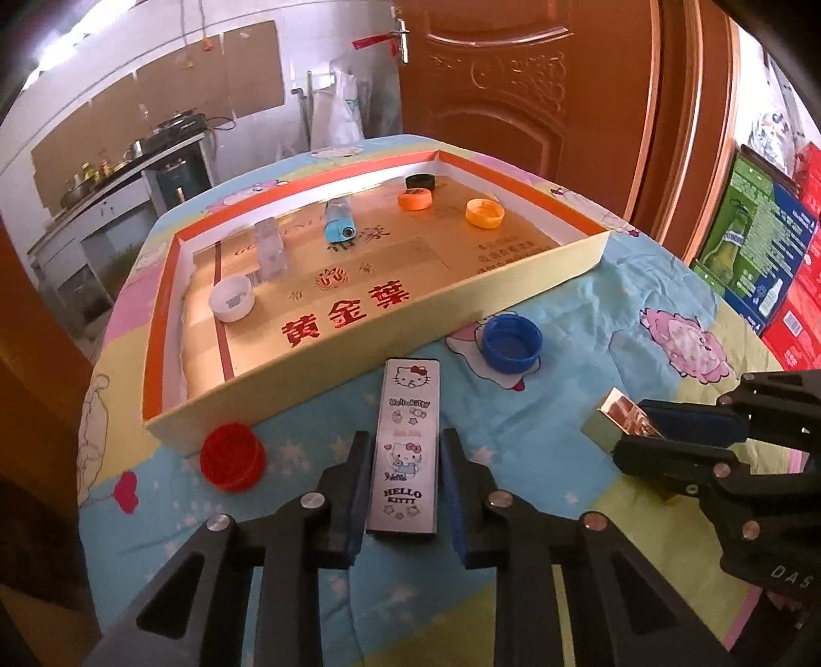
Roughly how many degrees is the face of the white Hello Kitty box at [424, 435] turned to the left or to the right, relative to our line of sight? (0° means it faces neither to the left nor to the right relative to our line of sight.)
Right by 2°.
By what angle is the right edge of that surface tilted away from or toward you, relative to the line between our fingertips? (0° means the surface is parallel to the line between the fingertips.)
Toward by 2°.
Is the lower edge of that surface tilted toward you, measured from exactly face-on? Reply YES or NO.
YES
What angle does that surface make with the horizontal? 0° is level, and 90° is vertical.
1°.
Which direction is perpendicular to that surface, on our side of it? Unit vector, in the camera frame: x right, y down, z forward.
[-0.01, -0.67, -0.74]
